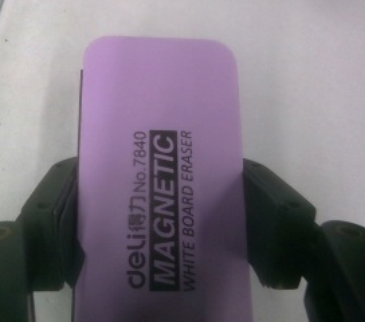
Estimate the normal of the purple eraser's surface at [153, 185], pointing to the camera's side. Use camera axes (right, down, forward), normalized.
(0.24, -0.16, -0.96)
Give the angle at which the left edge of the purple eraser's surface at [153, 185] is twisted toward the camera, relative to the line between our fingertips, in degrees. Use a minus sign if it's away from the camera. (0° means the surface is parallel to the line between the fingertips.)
4
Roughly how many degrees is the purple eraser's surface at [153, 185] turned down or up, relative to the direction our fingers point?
27° up
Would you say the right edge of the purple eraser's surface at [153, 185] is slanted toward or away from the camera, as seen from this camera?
Away
